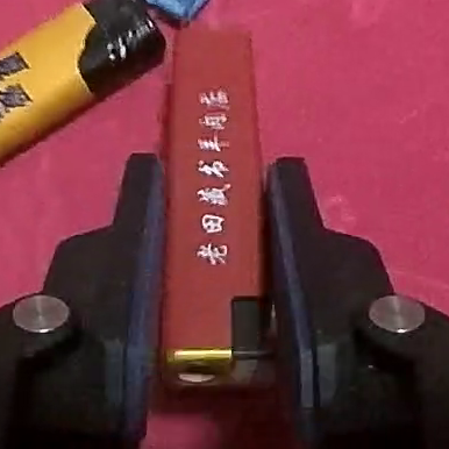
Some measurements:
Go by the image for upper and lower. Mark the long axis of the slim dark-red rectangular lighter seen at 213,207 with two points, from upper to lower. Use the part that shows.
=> 215,26 and 211,387
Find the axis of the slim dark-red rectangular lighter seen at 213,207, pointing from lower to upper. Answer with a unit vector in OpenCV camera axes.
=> x=0.00, y=-0.81, z=0.59
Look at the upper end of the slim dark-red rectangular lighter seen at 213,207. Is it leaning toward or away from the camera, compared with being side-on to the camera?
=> Away from the camera
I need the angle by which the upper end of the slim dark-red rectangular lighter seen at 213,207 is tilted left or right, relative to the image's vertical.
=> 1° right
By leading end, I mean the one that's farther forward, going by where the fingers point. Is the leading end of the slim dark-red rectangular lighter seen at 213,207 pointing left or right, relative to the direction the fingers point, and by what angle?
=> 1° right
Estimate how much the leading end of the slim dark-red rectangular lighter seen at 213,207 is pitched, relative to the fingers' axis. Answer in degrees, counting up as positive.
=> 22
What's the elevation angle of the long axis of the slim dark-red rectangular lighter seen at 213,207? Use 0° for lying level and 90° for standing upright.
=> 18°
